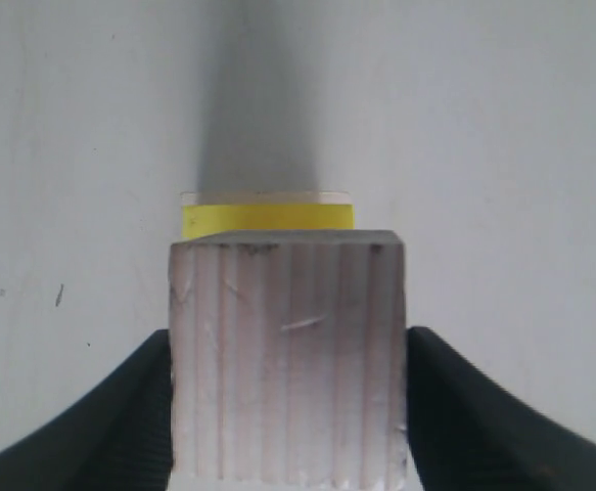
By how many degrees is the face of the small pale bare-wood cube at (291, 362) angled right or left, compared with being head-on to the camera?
6° left
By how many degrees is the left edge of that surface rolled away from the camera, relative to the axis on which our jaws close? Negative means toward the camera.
7
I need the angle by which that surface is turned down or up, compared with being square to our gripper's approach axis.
20° up
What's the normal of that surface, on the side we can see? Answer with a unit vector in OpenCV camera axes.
x=-0.09, y=0.04, z=-1.00
